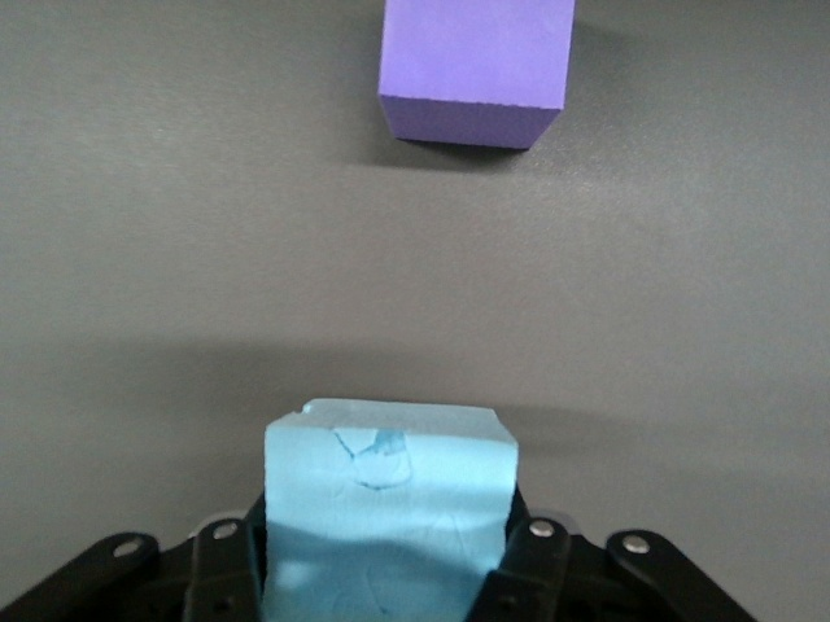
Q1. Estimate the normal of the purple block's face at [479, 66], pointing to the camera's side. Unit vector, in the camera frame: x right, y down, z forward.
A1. [-0.05, 0.16, -0.99]

